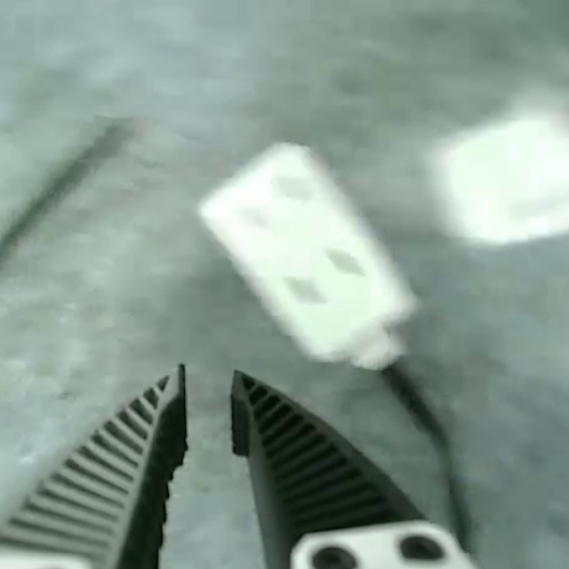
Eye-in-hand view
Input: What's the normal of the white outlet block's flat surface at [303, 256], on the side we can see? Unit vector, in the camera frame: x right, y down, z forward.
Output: (-0.12, -0.01, -0.99)
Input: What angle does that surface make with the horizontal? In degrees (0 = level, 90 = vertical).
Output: 7 degrees.
